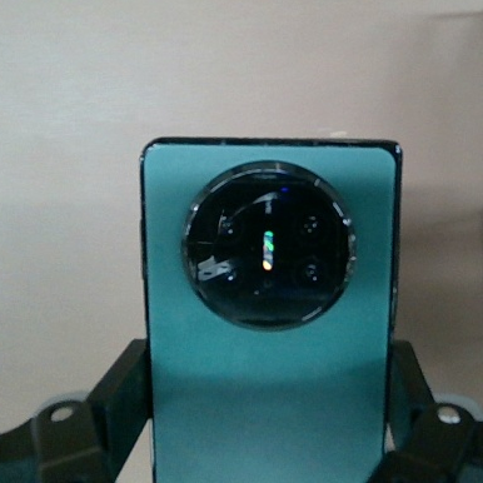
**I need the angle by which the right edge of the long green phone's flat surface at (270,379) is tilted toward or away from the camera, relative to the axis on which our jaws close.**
1 degree away

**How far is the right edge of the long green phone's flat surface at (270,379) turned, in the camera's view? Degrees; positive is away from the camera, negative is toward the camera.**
-3

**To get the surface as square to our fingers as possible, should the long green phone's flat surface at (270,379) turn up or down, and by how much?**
Turn it 2 degrees up

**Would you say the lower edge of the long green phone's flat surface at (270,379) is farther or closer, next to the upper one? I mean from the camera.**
Farther

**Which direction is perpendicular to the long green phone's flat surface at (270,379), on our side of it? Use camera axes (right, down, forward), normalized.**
[-0.11, 0.27, -0.96]

